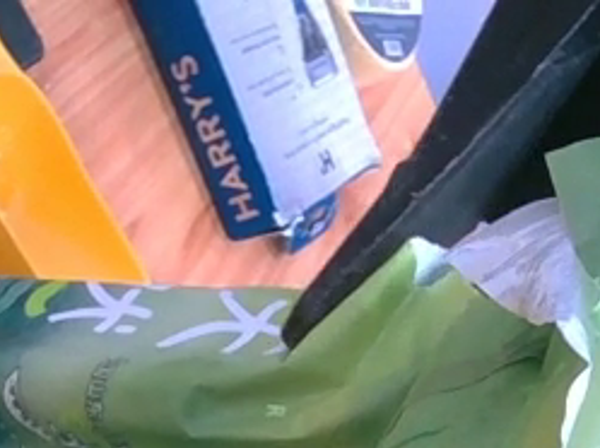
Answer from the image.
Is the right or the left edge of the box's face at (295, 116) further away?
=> right
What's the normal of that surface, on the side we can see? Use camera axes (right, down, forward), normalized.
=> x=0.81, y=-0.23, z=-0.54
